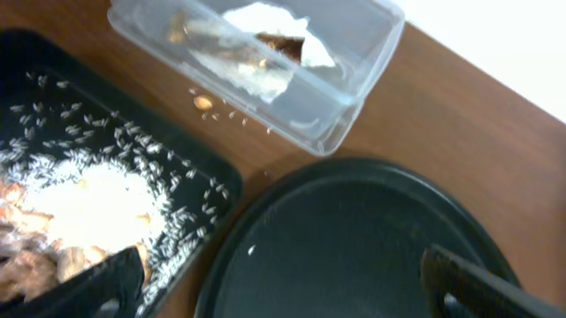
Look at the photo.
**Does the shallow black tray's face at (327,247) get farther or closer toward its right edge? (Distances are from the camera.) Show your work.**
Normal (right, down, forward): (0.27, -0.39, -0.88)
Result: farther

